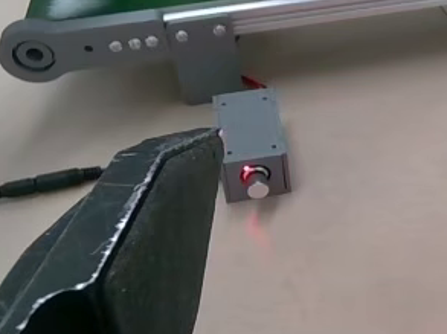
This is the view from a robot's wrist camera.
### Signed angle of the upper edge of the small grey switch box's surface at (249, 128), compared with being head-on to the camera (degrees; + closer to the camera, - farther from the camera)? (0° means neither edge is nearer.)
-49

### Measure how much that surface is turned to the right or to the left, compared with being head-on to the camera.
Left by 9 degrees.

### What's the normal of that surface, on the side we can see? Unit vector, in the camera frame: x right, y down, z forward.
(-0.13, -0.70, -0.70)

